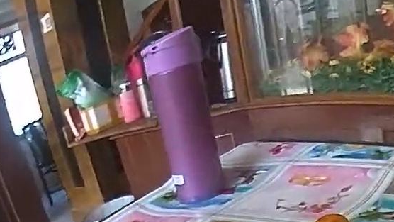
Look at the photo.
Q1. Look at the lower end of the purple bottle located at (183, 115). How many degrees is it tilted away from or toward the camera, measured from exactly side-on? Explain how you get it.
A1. Ends: lower (203, 200); upper (166, 32)
Axis, upper to lower (right, down, forward): x=0.23, y=0.97, z=0.09
Result: Away by 5 degrees.

